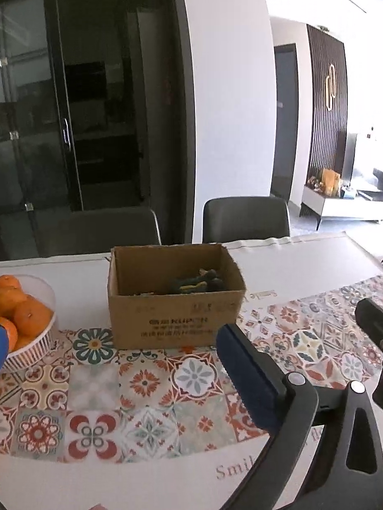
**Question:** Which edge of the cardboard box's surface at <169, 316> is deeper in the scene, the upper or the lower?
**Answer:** lower

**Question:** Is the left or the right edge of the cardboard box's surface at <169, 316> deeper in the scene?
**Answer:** right

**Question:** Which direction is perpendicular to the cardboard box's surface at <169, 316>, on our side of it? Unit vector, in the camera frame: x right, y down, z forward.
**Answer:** [0.18, 0.58, -0.80]

